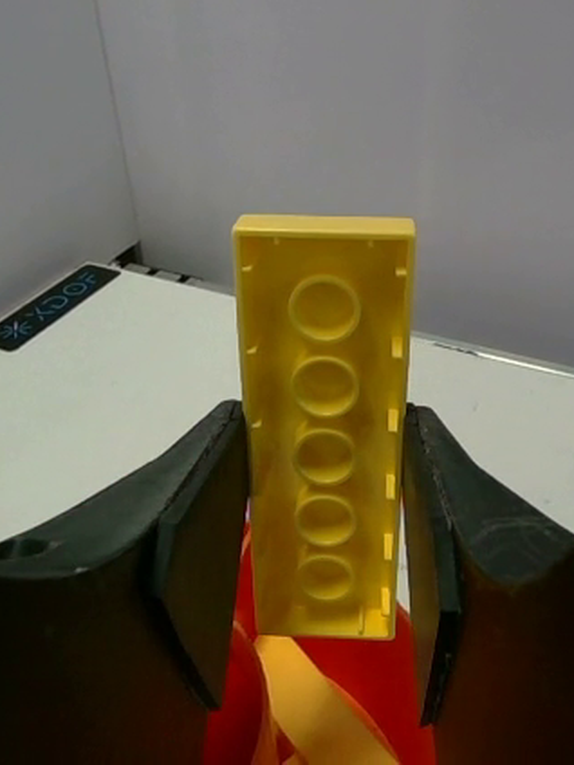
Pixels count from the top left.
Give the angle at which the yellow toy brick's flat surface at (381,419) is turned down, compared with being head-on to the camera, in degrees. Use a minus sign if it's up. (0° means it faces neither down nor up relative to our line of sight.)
31
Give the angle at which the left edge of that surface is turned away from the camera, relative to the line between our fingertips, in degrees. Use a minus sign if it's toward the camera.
-2
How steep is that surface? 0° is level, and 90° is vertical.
79°
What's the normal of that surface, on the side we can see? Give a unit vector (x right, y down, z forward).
x=-0.07, y=0.47, z=-0.88
